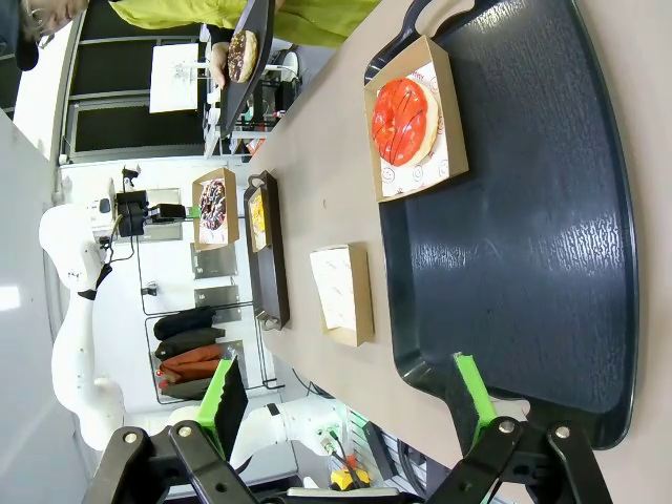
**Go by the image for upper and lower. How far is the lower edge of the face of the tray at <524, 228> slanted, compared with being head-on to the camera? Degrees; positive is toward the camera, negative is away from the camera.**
-3

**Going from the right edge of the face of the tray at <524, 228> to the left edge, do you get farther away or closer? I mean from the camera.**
Farther away

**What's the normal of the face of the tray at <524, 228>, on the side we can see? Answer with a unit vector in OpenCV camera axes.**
(-0.90, 0.08, -0.44)

